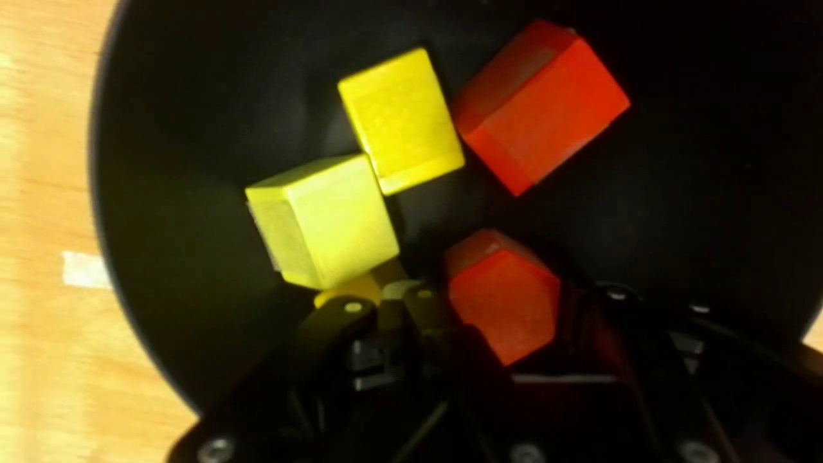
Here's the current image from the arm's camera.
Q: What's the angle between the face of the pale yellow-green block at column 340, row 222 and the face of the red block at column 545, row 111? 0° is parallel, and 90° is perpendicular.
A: 28°
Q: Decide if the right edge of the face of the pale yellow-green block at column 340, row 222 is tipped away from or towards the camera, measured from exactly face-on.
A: Away
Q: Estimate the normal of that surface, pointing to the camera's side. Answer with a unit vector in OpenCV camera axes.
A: (0.46, 0.15, -0.87)
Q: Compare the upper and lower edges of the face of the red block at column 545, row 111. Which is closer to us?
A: Upper
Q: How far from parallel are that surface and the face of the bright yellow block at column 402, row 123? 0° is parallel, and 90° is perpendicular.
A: 11°
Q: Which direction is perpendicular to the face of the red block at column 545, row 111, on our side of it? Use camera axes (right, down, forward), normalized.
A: (0.05, 0.40, -0.91)
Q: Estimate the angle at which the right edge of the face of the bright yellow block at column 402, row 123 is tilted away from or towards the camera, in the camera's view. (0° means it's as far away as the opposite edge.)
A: Away by 5°
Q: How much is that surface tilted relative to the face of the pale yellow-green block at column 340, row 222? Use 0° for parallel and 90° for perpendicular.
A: 22°
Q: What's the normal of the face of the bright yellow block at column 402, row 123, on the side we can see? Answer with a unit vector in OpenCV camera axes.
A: (0.10, 0.23, -0.97)
